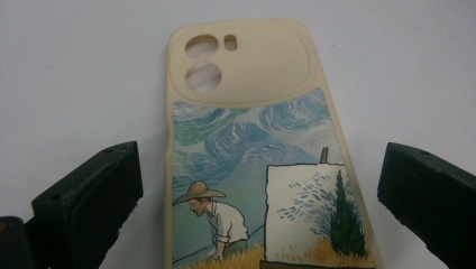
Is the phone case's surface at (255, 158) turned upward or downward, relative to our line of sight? Up.
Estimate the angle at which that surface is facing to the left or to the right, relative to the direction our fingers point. 2° left.
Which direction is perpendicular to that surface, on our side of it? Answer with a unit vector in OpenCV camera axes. (-0.02, -0.44, -0.90)
